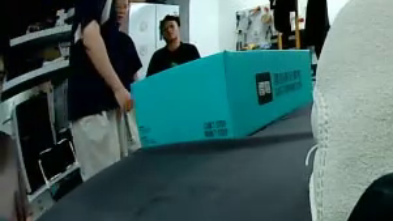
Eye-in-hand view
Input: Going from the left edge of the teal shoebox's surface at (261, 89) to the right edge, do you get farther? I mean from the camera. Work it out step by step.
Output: Normal (right, down, forward): [0.68, -0.12, -0.72]
Result: yes
